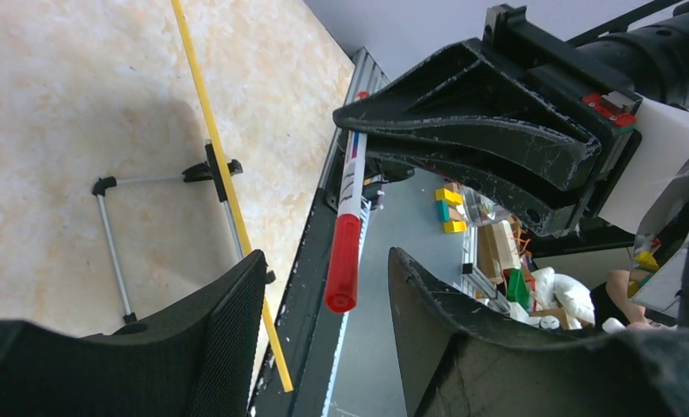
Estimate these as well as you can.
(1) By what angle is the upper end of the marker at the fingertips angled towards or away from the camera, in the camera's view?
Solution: away from the camera by 43 deg
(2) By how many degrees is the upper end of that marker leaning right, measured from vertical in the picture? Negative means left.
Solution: 6
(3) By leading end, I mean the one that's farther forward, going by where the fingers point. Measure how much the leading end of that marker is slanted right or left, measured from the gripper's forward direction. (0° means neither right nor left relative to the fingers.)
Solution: right by 6 deg
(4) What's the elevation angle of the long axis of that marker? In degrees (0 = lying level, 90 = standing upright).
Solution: 11 deg
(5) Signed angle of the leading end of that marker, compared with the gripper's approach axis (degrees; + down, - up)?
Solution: 2
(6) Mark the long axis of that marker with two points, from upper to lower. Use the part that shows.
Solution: (x=357, y=132) and (x=339, y=313)
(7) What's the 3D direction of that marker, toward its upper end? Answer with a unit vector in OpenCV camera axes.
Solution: [0.08, -0.73, 0.67]
